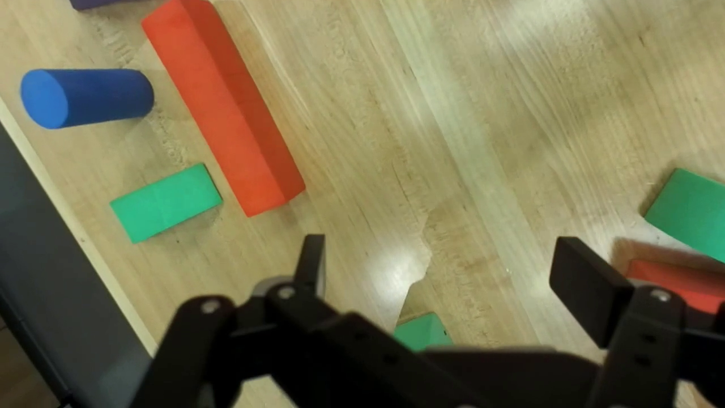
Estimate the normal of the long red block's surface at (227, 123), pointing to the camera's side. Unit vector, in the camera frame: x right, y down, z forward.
[-0.23, 0.32, -0.92]
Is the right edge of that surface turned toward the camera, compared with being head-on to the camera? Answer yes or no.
yes
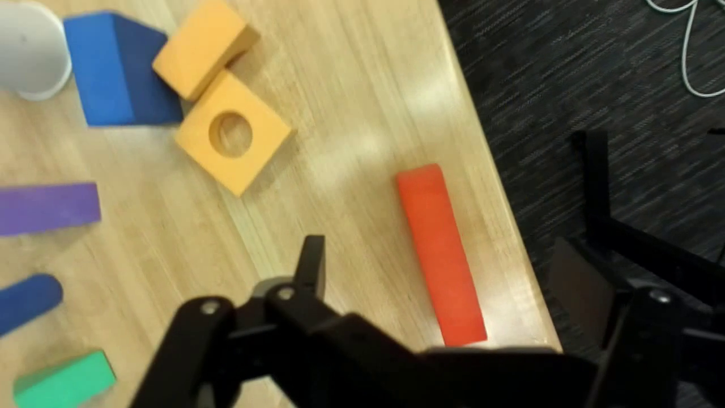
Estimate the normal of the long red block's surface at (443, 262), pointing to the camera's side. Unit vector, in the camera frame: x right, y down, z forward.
[-0.05, 0.17, -0.98]
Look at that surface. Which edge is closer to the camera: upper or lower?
upper
